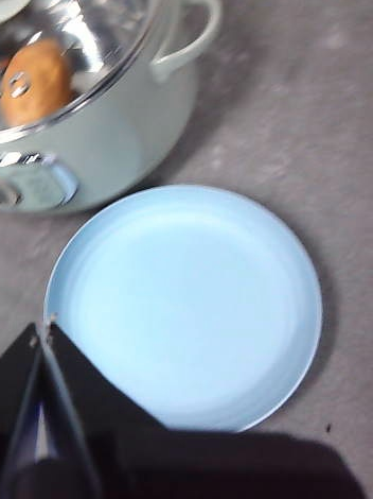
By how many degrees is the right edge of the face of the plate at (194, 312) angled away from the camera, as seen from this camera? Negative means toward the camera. -8
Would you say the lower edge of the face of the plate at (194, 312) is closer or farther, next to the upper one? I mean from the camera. closer
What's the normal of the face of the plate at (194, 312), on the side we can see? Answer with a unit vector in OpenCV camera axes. [-0.15, -0.40, -0.90]
